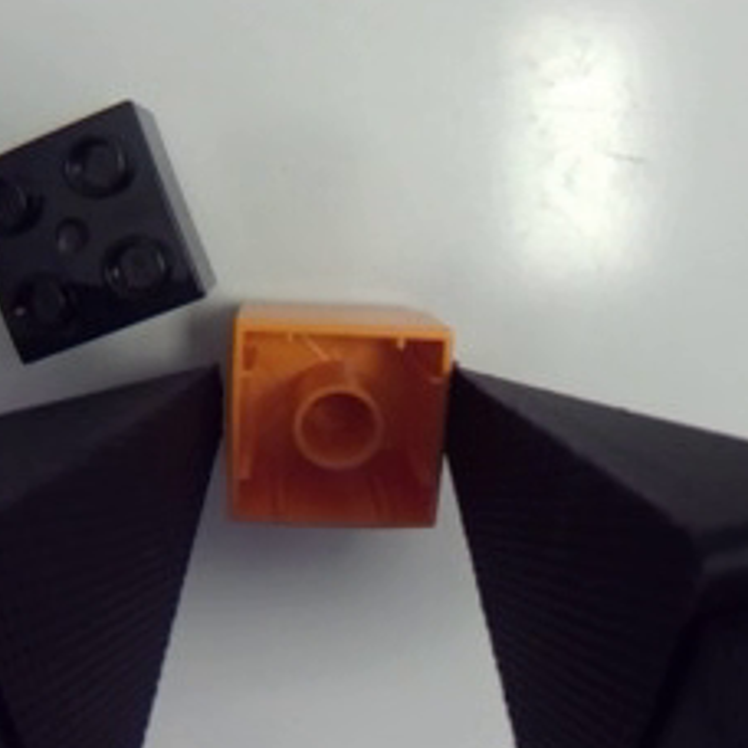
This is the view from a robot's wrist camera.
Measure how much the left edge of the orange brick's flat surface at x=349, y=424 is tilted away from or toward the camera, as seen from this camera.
1 degree toward

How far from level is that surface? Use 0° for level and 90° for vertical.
5 degrees

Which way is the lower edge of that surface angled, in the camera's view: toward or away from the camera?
away

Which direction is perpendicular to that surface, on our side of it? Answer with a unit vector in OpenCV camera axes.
[0.05, 0.29, -0.96]

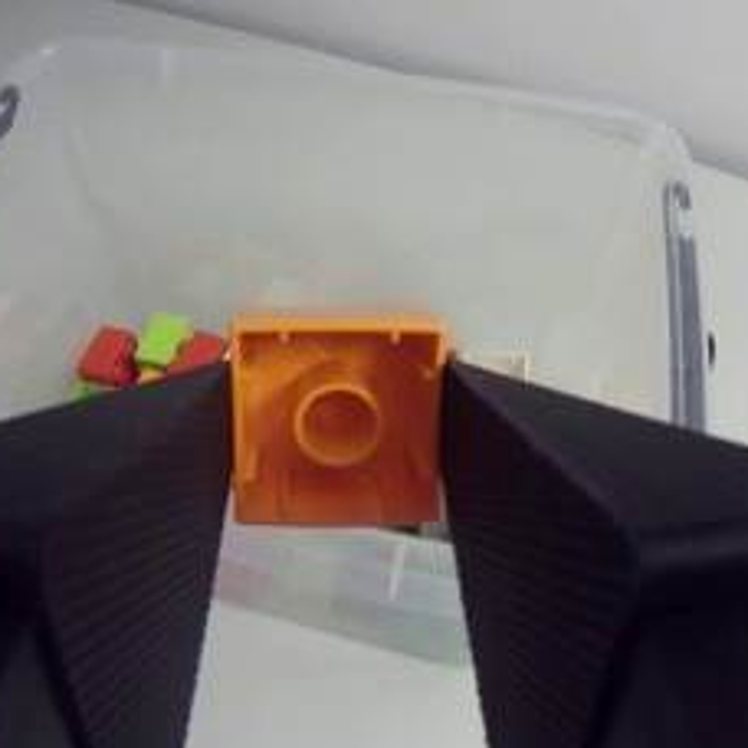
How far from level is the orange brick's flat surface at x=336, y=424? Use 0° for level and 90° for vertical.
43 degrees

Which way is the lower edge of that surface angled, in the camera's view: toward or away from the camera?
away

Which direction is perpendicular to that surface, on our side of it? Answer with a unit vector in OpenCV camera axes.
[0.05, 0.13, -0.99]

